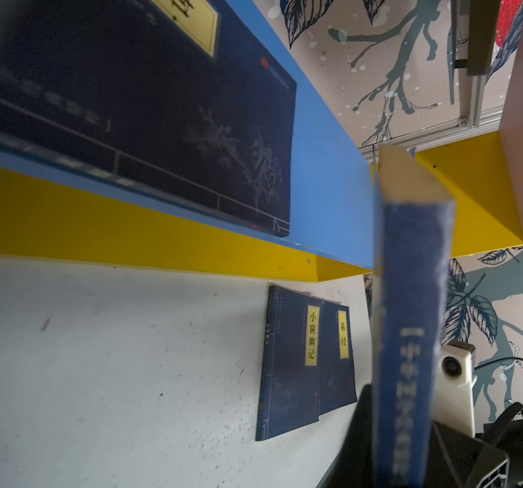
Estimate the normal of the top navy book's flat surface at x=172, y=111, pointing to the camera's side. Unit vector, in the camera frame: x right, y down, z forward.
[0.76, -0.11, -0.64]
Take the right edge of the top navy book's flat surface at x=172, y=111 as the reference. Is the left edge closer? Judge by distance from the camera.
Yep.
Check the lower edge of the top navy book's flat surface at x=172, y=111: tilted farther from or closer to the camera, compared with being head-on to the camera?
Closer to the camera.
